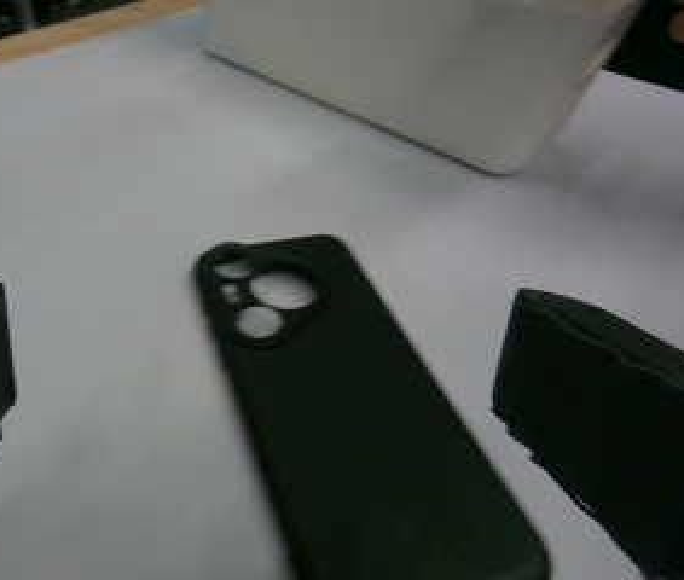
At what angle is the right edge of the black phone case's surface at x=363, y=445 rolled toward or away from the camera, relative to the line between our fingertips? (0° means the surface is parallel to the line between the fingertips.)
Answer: away from the camera by 2 deg
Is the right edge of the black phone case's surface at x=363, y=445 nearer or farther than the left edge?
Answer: farther
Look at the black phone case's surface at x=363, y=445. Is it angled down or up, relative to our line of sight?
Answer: up
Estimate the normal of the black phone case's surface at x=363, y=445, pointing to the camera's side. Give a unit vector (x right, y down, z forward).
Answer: (0.21, -0.70, -0.69)
